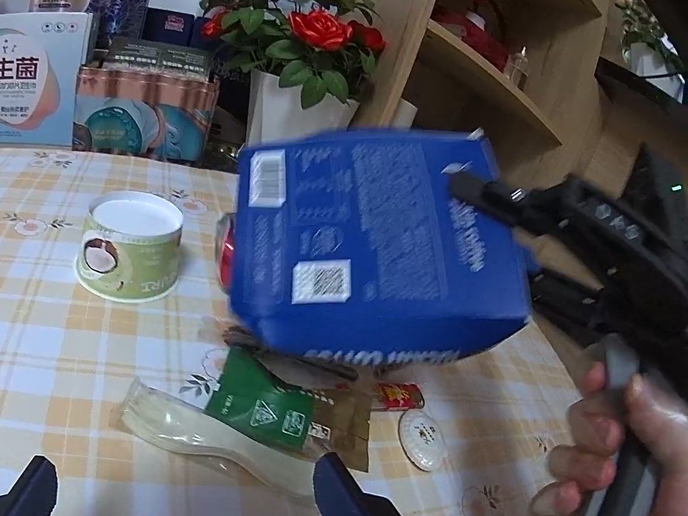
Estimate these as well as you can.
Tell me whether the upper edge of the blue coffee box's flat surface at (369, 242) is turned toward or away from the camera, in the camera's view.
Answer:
Away from the camera
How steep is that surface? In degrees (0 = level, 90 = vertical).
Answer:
46 degrees
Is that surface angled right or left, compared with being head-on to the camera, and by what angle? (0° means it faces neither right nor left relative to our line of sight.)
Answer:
2 degrees left
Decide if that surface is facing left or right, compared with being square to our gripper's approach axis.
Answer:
Left
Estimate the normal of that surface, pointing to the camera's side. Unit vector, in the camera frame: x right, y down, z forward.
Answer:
x=-0.09, y=-0.48, z=-0.87
